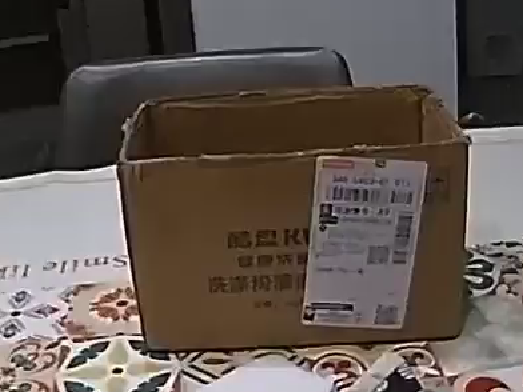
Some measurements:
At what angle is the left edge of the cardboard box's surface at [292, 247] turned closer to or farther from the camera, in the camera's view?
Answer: Closer to the camera by 3 degrees
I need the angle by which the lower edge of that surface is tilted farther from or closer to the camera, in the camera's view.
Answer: Farther from the camera by 27 degrees
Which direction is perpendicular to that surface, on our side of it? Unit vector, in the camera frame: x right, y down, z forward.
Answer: x=0.01, y=0.40, z=-0.92
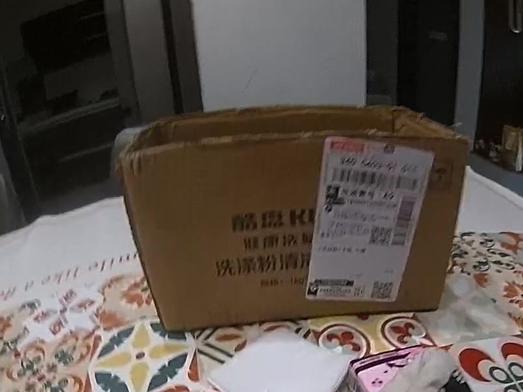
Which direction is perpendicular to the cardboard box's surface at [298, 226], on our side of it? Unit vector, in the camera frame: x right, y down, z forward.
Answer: x=0.06, y=0.35, z=-0.93
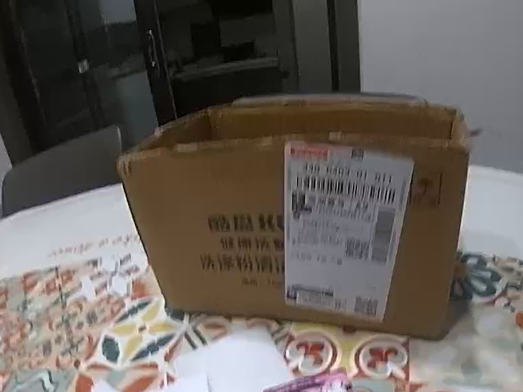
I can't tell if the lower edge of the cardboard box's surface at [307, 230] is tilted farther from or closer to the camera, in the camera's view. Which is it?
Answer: Farther from the camera
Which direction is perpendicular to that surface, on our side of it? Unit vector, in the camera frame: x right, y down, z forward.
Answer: x=-0.35, y=0.41, z=-0.84
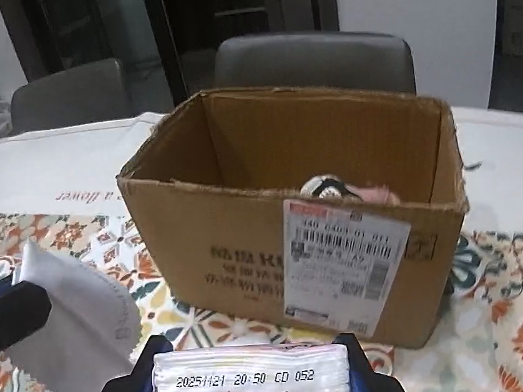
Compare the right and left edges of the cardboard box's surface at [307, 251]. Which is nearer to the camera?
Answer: The right edge
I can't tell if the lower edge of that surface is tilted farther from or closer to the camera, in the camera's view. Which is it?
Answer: Farther from the camera
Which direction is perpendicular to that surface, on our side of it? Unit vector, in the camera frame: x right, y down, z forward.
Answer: x=-0.32, y=0.63, z=-0.71
